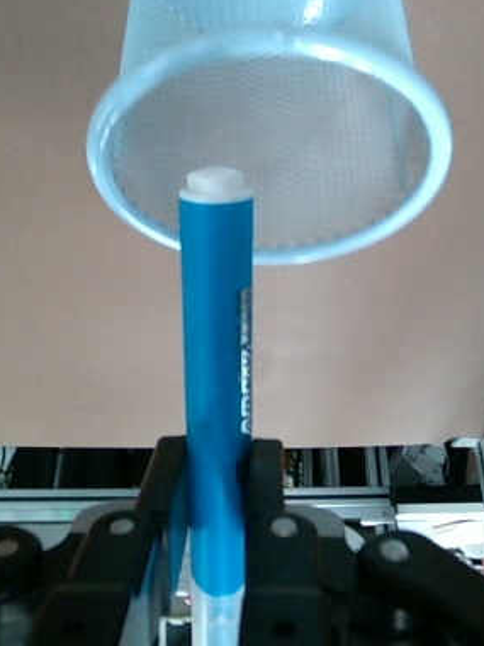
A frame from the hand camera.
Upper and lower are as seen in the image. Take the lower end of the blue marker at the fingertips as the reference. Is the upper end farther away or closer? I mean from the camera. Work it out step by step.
Ends: upper [220, 167]; lower [214, 645]
Axis, lower to upper (right, down, forward): (0.02, -0.92, -0.40)
Result: closer

